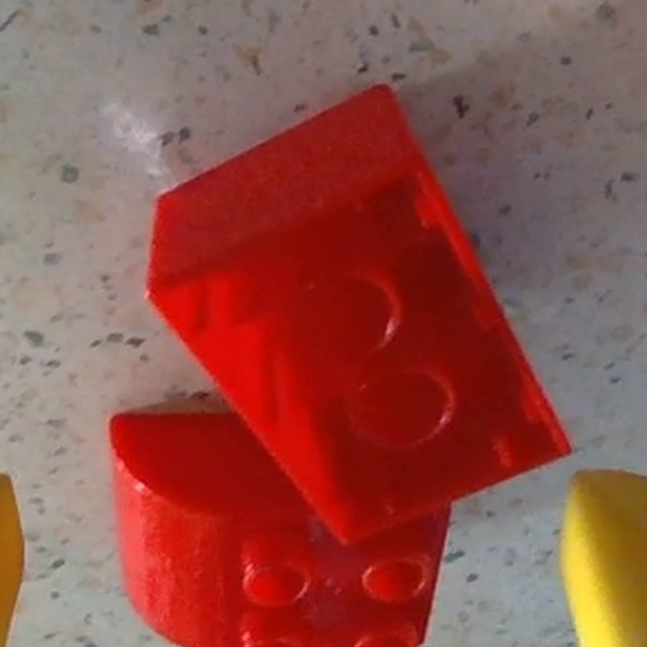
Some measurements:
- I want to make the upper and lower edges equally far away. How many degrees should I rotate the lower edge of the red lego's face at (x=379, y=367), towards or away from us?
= Turn it 39° towards us.
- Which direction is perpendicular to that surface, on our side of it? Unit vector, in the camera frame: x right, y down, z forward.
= (0.13, 0.58, -0.80)
